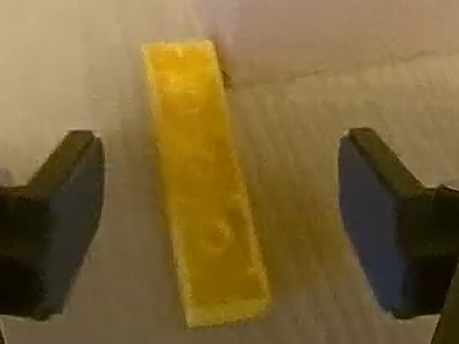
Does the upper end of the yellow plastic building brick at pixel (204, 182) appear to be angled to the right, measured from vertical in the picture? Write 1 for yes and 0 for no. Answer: 0
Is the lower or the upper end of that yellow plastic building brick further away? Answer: upper
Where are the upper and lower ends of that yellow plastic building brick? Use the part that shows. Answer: (179, 39) and (229, 323)
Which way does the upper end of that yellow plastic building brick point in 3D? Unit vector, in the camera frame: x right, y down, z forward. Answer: (-0.17, -0.89, 0.42)
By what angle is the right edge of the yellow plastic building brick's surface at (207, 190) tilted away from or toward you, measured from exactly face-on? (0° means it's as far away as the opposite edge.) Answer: away by 3°
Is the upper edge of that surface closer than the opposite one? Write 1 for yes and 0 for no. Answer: 0
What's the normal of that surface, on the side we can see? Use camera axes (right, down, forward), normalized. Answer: (0.06, -0.43, -0.90)
